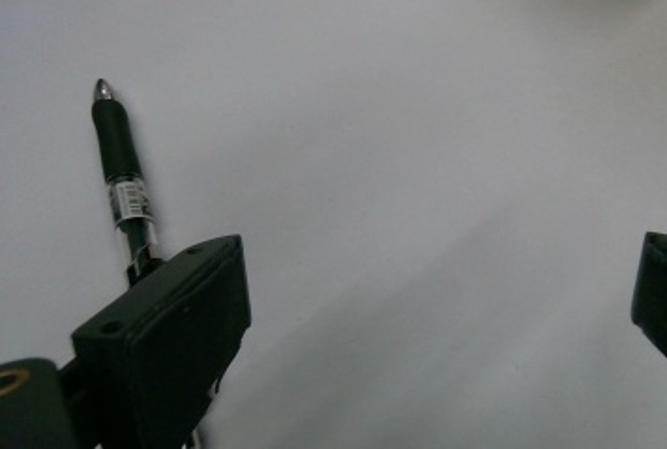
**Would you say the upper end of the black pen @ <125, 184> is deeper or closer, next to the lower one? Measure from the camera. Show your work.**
Ends: upper <99, 79>; lower <148, 280>
Axis, lower to upper (right, down, forward): [-0.38, -0.82, 0.43]
Result: Deeper

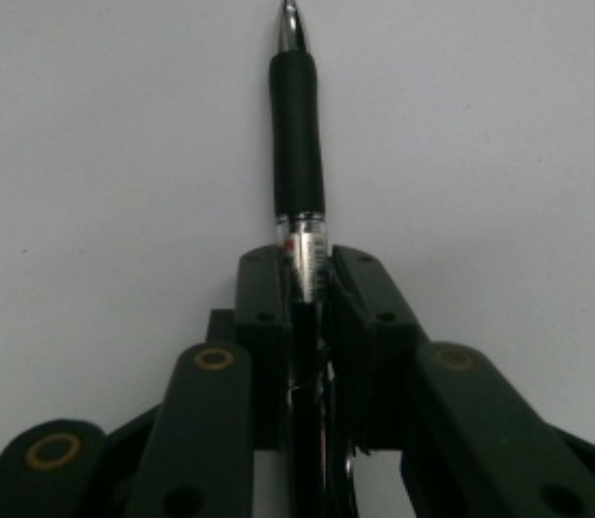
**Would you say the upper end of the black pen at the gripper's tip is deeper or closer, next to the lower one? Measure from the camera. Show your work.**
Ends: upper <286, 0>; lower <308, 303>
Axis, lower to upper (right, down, forward): [-0.07, -0.98, 0.16]
Result: Deeper

